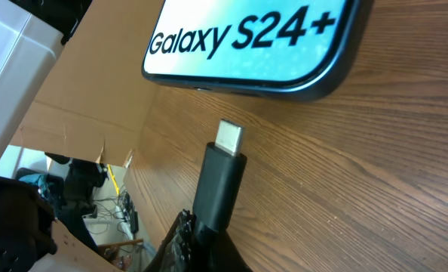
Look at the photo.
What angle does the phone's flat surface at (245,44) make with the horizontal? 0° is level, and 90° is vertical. 7°
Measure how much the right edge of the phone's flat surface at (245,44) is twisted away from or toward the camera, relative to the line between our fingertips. toward by 44°
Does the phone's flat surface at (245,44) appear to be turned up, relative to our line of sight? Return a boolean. true
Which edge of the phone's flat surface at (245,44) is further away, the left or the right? left
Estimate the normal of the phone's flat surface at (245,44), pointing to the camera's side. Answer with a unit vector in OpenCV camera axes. [-0.64, -0.22, -0.74]
